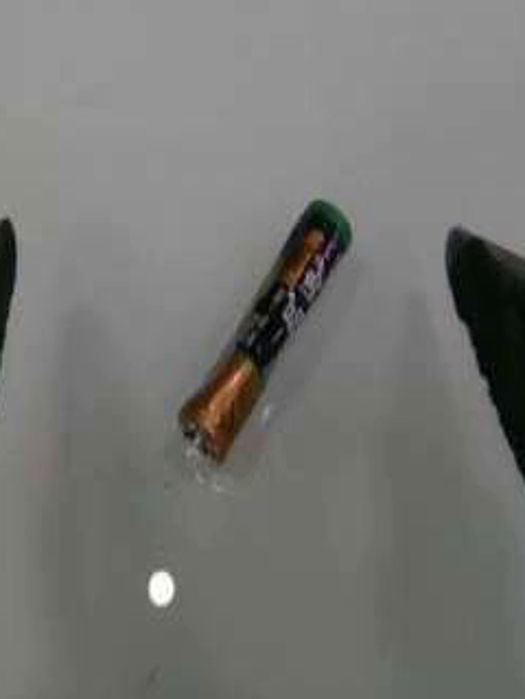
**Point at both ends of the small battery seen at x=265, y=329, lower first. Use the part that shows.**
x=193, y=449 and x=338, y=209

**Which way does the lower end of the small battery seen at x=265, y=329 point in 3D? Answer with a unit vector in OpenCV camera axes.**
[-0.57, 0.72, -0.38]

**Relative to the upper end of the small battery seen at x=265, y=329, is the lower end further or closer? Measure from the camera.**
Closer.

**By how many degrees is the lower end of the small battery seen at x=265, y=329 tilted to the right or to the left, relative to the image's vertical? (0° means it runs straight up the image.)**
Left by 31°.

